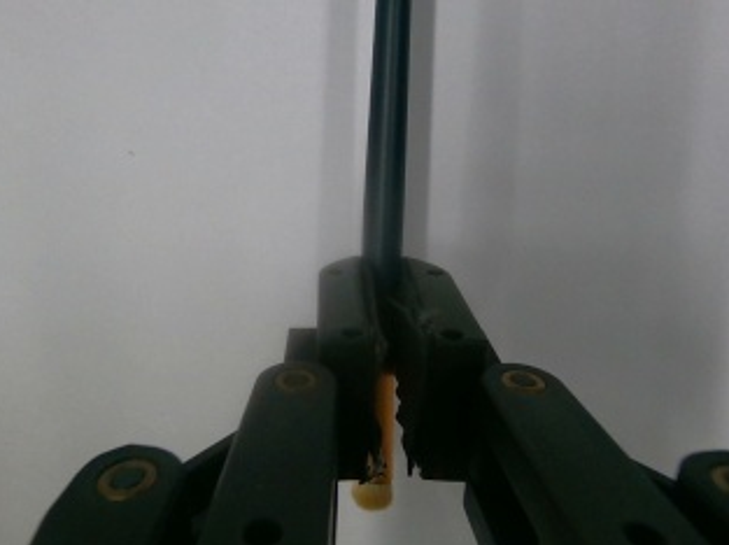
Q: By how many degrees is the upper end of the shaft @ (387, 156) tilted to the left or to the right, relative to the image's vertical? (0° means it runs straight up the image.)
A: 2° right
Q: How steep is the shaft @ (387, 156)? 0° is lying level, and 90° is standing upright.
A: 2°
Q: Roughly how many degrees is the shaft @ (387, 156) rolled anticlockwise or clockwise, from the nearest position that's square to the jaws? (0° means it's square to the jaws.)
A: 1° clockwise
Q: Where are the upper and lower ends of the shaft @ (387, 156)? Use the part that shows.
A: (393, 0) and (381, 294)
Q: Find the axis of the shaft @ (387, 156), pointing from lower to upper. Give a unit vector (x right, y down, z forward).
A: [0.04, -0.99, -0.11]
